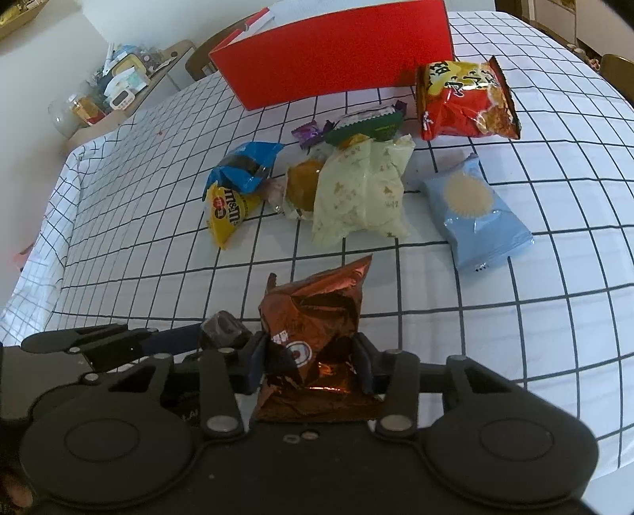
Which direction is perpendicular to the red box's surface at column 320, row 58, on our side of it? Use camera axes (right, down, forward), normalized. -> x=-0.21, y=0.92, z=-0.32
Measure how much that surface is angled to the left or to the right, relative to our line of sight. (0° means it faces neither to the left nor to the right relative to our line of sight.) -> 14 deg to the left
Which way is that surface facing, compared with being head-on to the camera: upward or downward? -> downward
